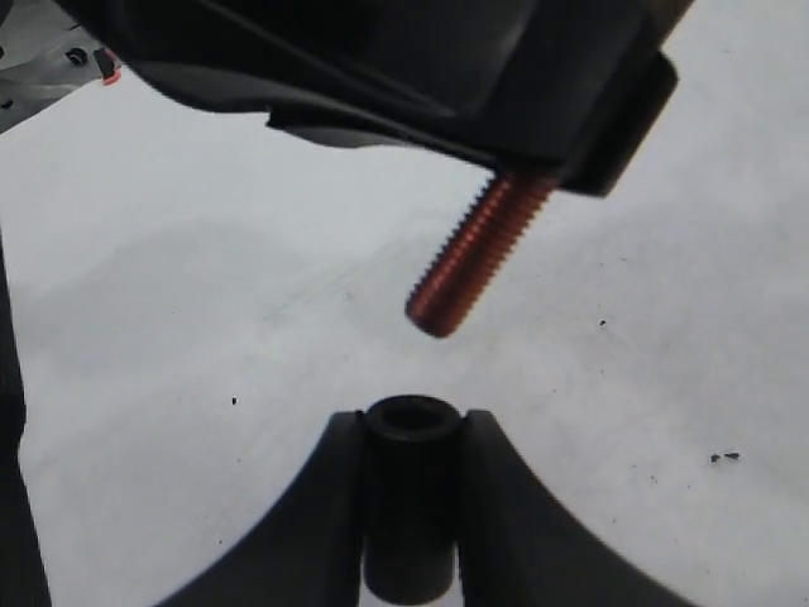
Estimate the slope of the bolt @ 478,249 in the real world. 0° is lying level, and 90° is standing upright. 30°
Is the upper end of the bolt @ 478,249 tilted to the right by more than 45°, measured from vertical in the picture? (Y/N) N
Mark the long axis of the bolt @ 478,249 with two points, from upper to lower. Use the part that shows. 534,164 and 423,331
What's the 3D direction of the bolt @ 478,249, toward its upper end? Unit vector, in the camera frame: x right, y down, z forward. [0.52, -0.81, -0.27]
